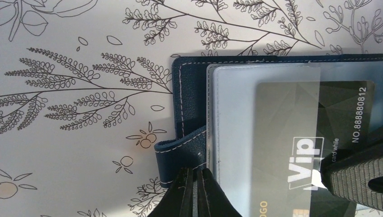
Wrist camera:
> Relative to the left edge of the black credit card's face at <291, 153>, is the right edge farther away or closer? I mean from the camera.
Farther away.
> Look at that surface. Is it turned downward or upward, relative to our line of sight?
Down.
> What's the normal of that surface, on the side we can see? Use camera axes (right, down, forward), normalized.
(0.14, 0.16, -0.98)
